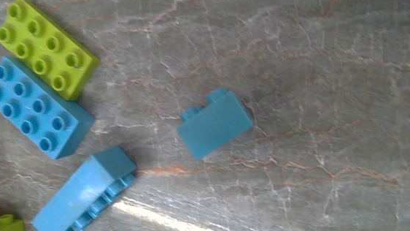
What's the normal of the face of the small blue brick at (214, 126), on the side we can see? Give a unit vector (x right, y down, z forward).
[-0.17, 0.06, -0.98]
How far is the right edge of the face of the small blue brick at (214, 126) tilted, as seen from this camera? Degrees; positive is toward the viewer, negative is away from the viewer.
8
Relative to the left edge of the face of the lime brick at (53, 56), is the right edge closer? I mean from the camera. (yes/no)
Yes
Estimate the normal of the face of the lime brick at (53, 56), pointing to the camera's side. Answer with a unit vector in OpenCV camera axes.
[-0.15, 0.04, -0.99]
